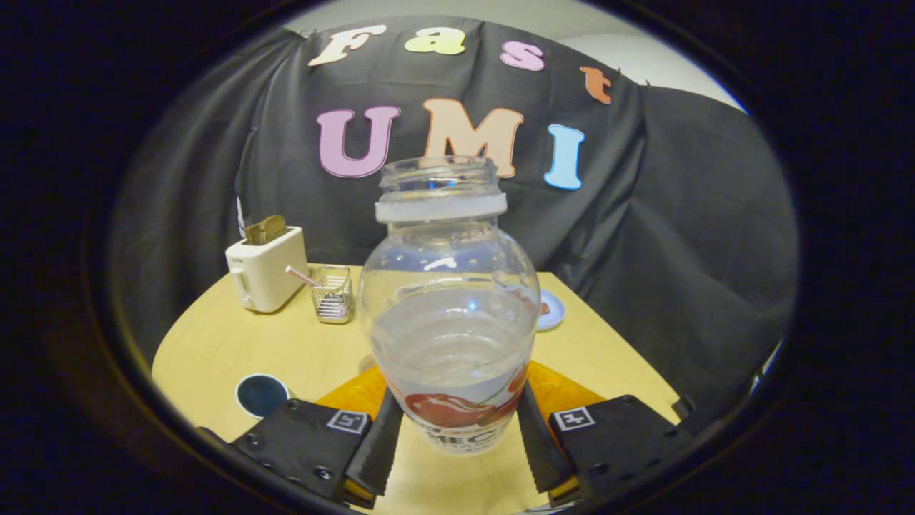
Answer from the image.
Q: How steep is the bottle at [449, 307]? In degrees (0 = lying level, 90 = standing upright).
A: 65°
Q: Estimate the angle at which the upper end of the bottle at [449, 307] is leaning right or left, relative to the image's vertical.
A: 7° left
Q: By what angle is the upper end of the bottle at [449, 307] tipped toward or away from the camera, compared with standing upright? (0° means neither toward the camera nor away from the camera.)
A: 21° away from the camera
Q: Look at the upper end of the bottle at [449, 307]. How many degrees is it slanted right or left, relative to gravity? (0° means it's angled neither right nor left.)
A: 15° left
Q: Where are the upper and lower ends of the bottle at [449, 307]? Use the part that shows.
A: [433, 156] and [471, 454]
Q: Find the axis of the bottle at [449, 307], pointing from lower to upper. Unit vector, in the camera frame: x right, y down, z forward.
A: [-0.10, -1.00, -0.01]
